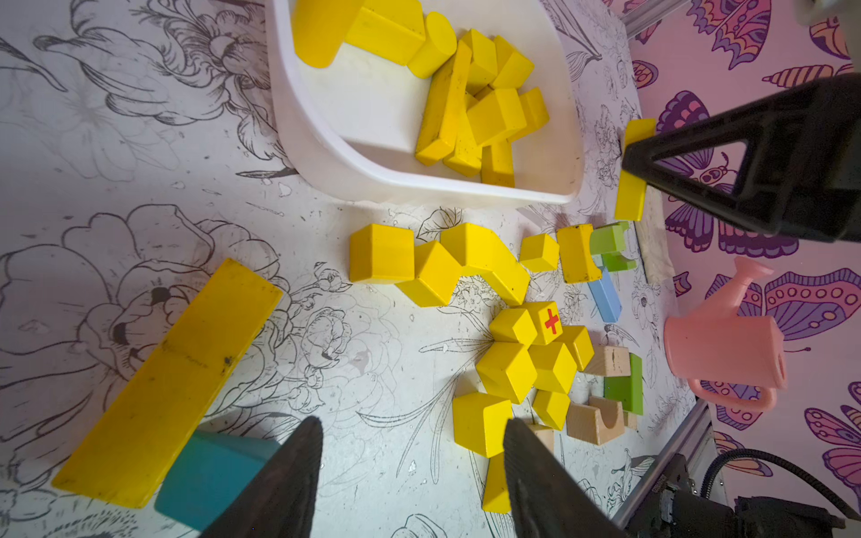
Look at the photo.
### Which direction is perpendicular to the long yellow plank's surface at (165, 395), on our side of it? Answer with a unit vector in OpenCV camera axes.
x=0.58, y=-0.15, z=-0.80

